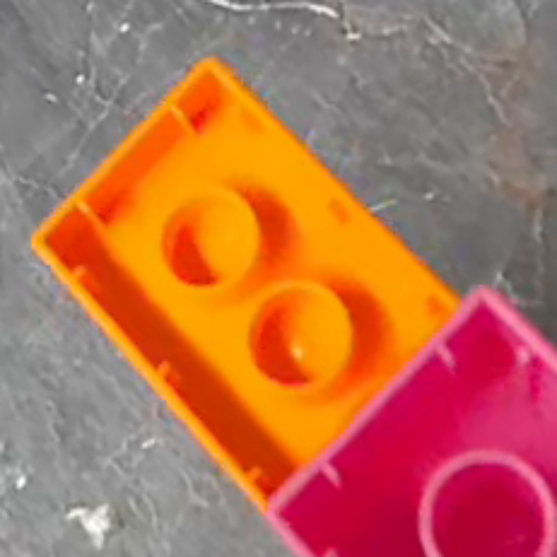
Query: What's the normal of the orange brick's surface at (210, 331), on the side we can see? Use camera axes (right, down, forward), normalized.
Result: (-0.23, -0.28, -0.93)
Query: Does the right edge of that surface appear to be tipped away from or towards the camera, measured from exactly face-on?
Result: Towards.
